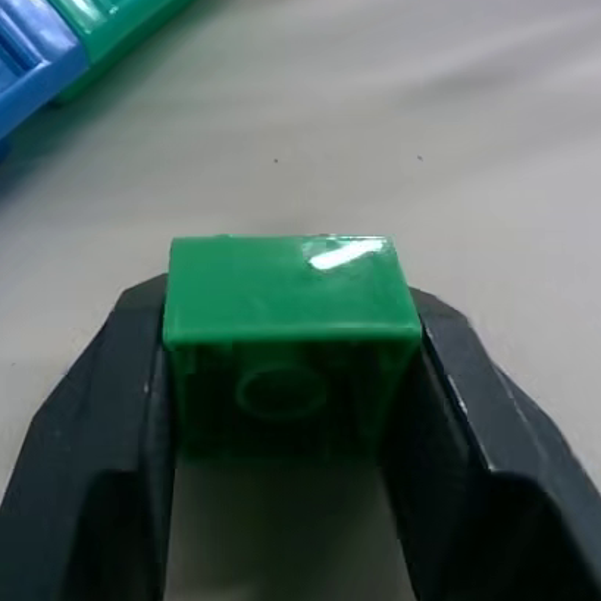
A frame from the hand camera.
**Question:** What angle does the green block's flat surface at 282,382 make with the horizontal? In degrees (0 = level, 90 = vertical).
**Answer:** 85 deg

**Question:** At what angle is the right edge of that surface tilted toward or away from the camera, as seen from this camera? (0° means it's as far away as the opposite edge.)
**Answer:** 5 deg away from the camera

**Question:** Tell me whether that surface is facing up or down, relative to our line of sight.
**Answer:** down

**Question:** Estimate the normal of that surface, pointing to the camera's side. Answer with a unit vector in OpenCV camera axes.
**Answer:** (0.08, 0.70, -0.71)

